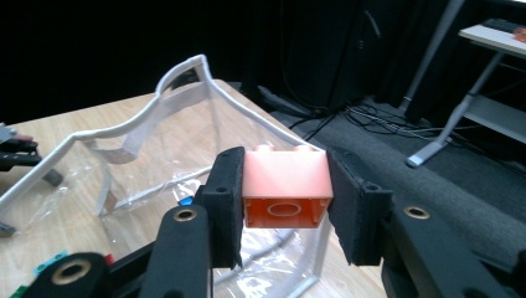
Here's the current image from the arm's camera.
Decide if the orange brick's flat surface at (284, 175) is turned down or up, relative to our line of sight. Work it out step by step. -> Normal (right, down, forward): [0.00, -0.56, -0.83]
Result: Up.
